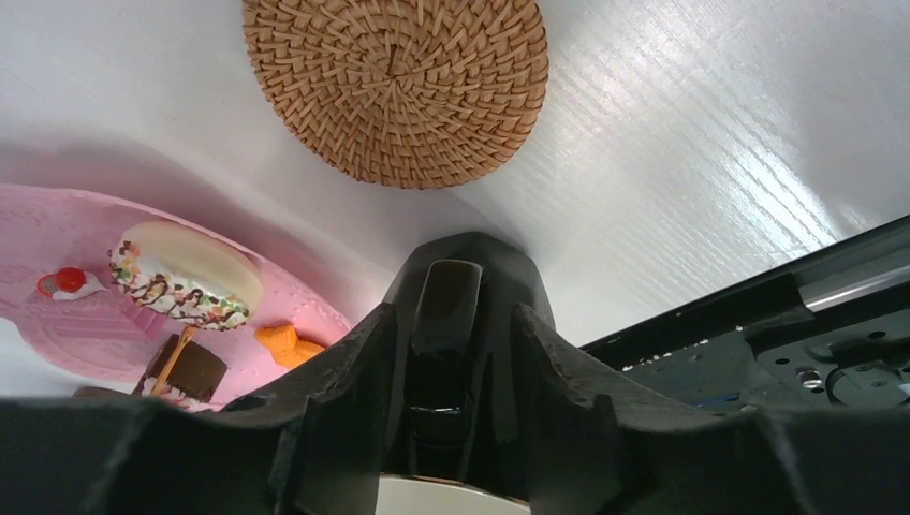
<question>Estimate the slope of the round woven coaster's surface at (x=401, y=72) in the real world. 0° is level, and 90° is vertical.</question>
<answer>2 deg</answer>
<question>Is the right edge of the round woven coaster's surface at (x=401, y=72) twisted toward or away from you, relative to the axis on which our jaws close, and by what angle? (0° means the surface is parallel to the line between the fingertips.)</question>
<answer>toward me by 10 deg</answer>
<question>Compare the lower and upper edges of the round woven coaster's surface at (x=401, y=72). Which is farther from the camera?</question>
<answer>the lower edge</answer>
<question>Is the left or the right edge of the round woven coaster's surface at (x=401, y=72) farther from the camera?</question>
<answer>the left edge</answer>
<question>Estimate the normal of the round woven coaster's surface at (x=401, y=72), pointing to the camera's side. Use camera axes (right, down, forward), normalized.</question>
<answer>x=-0.17, y=0.75, z=-0.64</answer>
